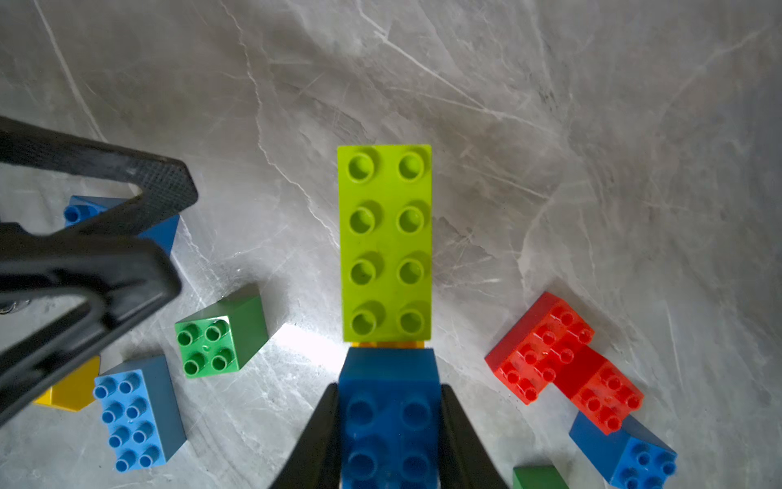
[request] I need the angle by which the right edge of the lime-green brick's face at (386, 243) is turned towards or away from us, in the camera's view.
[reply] 0 degrees
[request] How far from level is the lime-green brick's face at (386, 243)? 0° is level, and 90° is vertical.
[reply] 2 degrees
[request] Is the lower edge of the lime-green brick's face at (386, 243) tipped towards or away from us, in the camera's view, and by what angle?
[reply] 3 degrees away from us
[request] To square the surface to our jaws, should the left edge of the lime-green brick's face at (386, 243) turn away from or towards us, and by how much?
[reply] turn it 1 degree away from us
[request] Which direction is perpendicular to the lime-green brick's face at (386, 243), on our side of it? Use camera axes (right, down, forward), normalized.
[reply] x=0.02, y=0.07, z=-1.00
